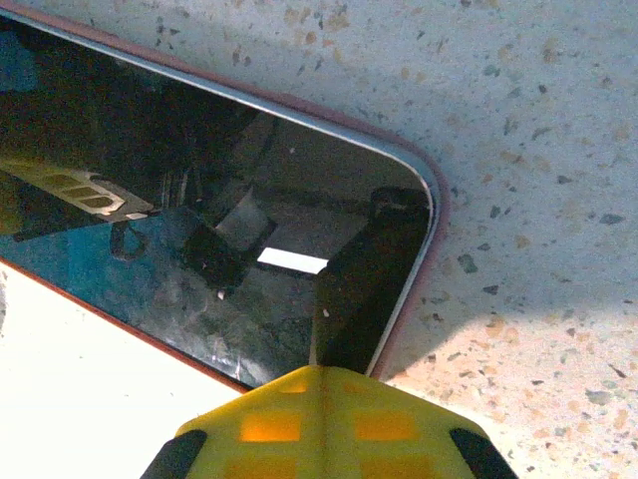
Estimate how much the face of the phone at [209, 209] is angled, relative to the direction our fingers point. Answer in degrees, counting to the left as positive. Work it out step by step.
Normal (right, down, forward): x=-0.32, y=0.27, z=-0.91
Fingers: x=0.01, y=-0.43, z=0.90
Result: 18

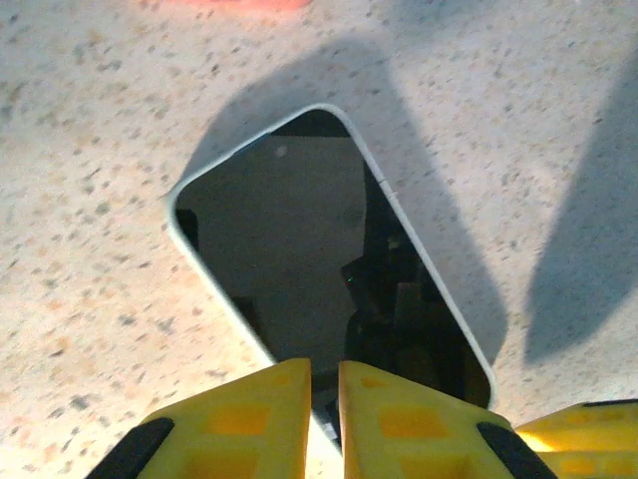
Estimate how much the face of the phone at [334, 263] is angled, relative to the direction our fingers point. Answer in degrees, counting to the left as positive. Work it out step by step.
Normal (right, down, forward): x=0.35, y=0.03, z=-0.94
Fingers: x=0.02, y=-0.46, z=0.89
Result: -24

